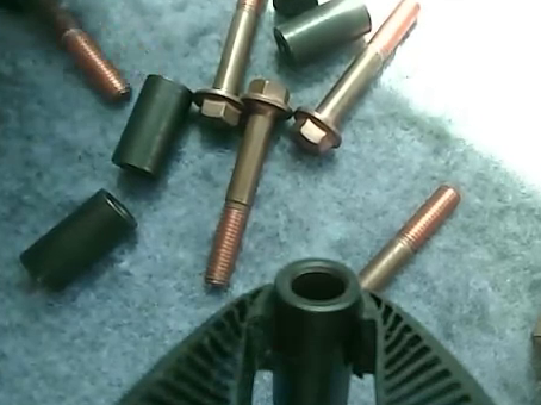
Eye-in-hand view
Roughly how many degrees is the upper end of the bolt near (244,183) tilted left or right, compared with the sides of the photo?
right by 16°
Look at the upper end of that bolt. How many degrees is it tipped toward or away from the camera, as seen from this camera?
away from the camera by 8°
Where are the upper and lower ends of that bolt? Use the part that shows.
(274,81) and (214,285)
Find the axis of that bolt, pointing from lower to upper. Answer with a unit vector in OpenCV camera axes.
x=0.27, y=-0.96, z=0.11
